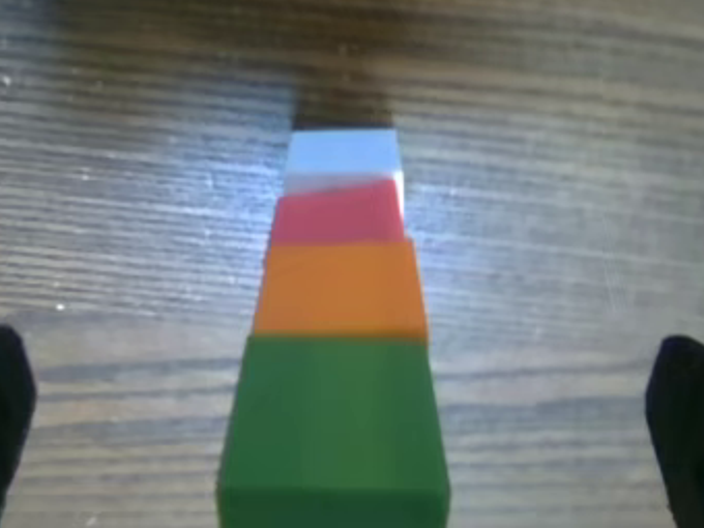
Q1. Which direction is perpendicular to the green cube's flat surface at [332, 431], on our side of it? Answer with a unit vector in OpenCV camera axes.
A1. (0.01, -0.84, -0.55)

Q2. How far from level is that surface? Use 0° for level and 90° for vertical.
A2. 87 deg

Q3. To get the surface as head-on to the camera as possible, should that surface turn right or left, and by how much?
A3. turn it right by 1 deg

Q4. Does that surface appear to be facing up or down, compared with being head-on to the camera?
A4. up

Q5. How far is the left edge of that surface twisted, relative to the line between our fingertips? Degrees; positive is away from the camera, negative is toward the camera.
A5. 1

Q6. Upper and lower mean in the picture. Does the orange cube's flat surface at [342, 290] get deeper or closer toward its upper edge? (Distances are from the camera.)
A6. deeper

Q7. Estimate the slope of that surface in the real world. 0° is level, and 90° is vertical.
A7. 88 deg

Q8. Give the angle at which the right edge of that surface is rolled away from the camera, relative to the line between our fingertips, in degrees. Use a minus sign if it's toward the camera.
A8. -3

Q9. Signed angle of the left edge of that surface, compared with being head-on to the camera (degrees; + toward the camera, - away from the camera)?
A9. -2

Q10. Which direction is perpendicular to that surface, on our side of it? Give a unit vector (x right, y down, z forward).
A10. (-0.02, -0.84, -0.54)

